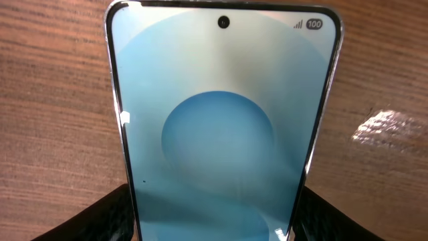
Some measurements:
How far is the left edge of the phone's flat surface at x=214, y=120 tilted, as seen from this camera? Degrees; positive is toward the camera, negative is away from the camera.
1

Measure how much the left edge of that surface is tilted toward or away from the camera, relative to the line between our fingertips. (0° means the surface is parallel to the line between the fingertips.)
1° toward

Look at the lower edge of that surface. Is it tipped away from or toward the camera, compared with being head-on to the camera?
away

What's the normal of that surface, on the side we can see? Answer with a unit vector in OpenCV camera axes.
(0.02, 0.36, -0.93)

